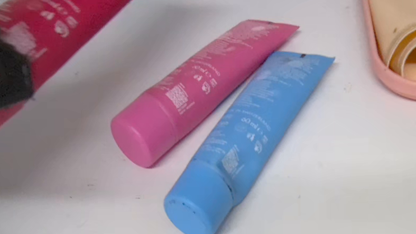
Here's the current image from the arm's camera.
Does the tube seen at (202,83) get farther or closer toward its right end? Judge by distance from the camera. Farther
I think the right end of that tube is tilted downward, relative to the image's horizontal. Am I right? No
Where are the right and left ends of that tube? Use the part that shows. (291,10) and (121,150)
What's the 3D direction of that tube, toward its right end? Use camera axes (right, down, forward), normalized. (0.61, -0.47, 0.64)
